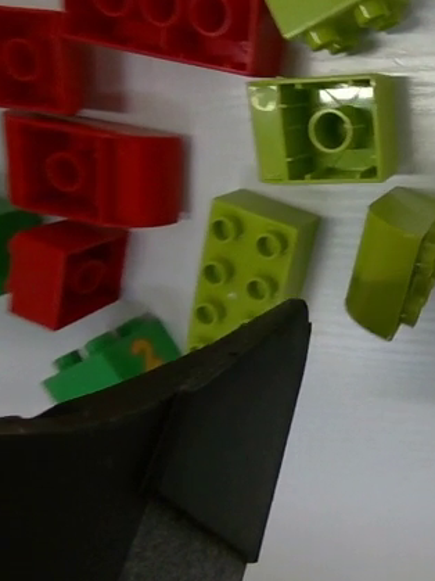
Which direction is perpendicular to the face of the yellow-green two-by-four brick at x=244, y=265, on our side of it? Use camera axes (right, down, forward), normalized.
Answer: x=-0.51, y=0.31, z=-0.80
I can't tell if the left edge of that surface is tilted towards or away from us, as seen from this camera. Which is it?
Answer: Away from us
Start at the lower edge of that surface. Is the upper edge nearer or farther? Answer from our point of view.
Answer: Nearer
